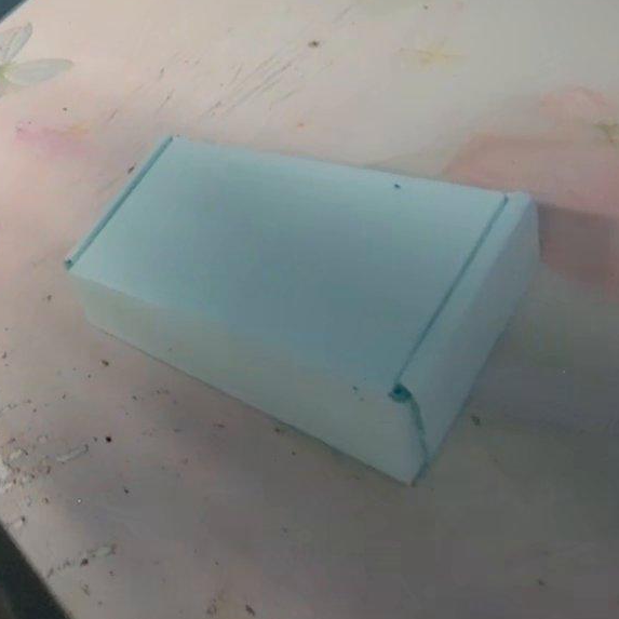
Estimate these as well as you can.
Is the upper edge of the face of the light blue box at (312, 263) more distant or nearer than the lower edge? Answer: more distant
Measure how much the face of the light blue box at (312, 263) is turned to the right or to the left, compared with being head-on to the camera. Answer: left by 12 degrees
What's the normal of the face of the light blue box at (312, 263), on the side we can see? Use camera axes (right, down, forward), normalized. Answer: (-0.15, -0.63, -0.76)
